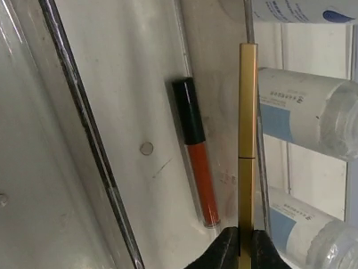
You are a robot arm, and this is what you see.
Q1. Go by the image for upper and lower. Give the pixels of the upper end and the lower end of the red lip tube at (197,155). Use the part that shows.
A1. (181,78) and (213,227)

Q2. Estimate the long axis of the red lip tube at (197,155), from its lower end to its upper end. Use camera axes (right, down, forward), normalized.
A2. (-0.20, -0.90, -0.38)

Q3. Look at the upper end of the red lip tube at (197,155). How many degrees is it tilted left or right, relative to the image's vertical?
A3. left by 12°

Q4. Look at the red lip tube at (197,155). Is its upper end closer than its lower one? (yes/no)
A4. yes

